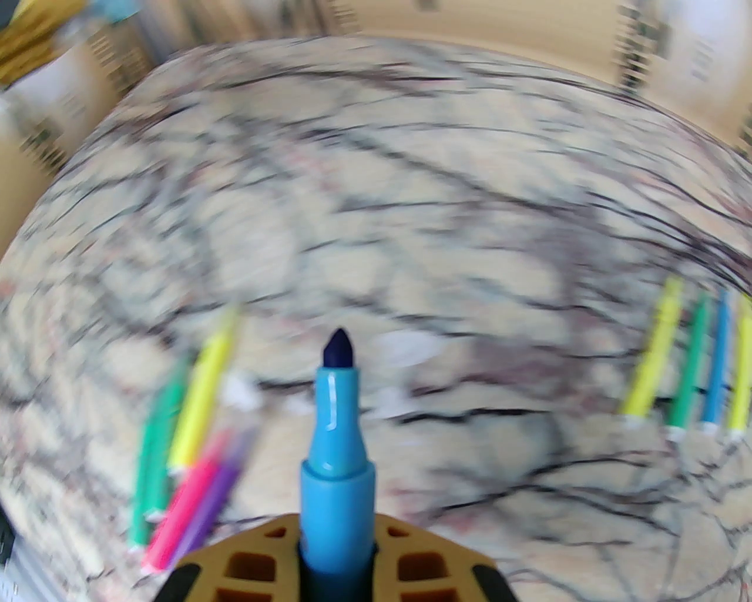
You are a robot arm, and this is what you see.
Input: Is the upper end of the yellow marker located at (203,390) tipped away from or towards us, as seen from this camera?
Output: away
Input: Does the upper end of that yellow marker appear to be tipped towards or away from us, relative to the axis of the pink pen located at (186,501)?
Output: away
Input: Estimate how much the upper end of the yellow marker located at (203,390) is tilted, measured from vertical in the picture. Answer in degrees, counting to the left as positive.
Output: -18
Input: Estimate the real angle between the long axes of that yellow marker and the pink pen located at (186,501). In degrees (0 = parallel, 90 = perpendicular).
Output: 15 degrees
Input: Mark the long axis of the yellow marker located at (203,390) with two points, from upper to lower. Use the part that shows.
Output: (232,304) and (178,475)
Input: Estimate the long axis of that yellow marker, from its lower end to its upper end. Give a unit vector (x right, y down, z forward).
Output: (0.17, -0.86, 0.48)
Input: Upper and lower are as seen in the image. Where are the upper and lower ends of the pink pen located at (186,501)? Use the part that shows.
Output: (227,428) and (148,573)
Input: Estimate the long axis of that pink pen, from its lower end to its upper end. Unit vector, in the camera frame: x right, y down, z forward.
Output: (0.42, -0.82, 0.39)
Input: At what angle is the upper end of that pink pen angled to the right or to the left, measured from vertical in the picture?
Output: 28 degrees right
